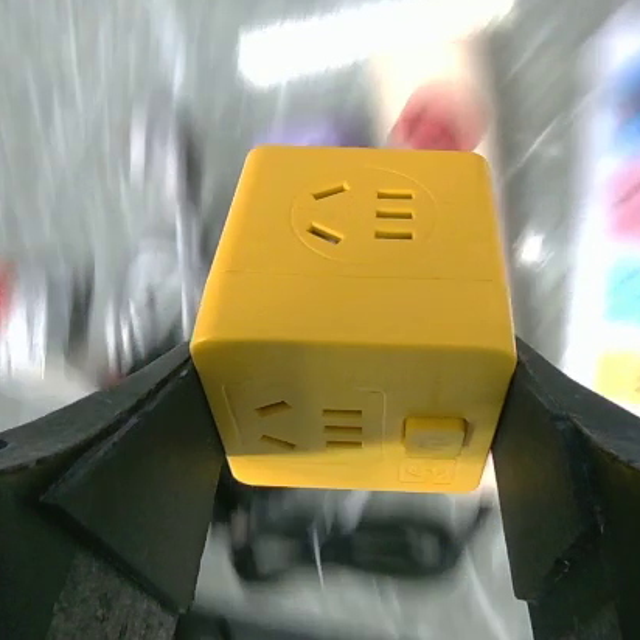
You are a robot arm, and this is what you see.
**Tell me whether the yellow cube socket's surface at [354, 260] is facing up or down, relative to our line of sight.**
up

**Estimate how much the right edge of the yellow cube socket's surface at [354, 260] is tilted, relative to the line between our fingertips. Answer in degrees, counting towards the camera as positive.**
-1

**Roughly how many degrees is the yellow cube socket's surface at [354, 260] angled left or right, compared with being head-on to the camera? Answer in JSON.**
{"direction": "left", "degrees": 1}

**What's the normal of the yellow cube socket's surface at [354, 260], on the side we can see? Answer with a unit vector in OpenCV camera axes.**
[-0.06, -0.61, -0.79]

